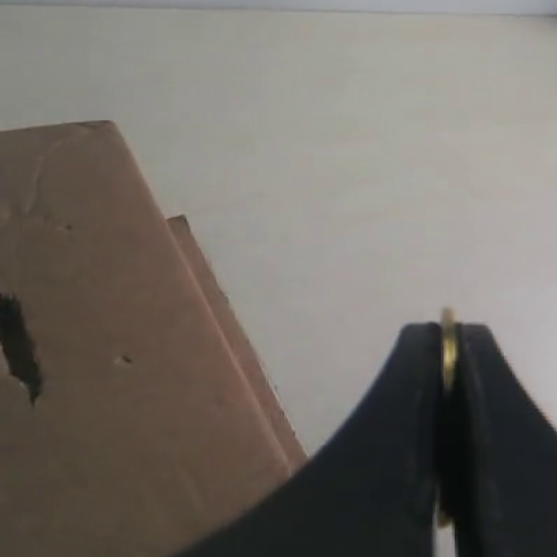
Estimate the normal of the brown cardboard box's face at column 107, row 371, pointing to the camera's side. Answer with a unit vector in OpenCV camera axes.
(0.23, -0.55, -0.80)
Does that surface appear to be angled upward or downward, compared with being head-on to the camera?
up
